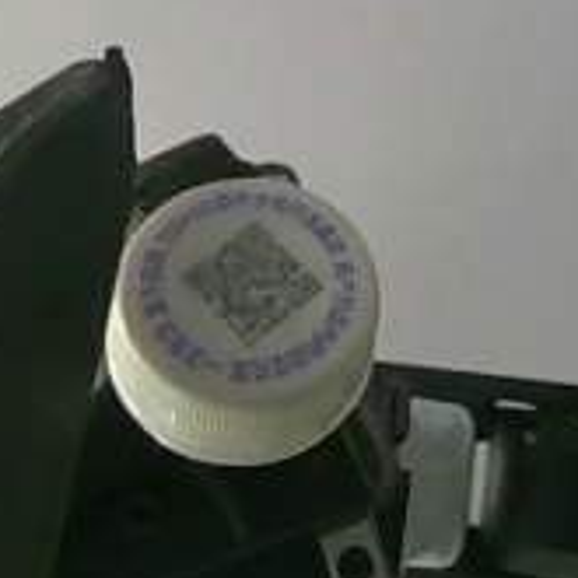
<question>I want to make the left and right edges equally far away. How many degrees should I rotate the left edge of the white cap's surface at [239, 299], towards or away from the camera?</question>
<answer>Turn it 3° away from the camera</answer>
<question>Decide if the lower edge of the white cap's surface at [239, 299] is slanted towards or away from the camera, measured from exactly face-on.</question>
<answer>Towards</answer>
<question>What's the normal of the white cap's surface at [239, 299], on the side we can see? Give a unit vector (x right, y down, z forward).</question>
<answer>(0.08, -0.48, -0.87)</answer>
